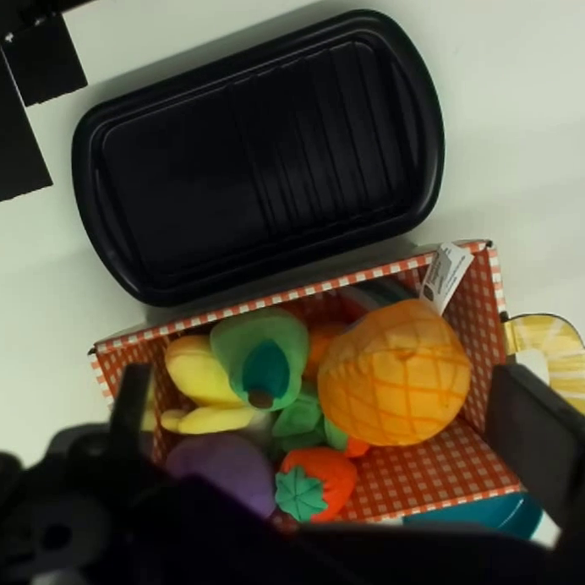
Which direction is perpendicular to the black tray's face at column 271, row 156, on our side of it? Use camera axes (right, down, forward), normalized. [0.10, 0.31, -0.94]
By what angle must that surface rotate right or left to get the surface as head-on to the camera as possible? turn it left by 4 degrees
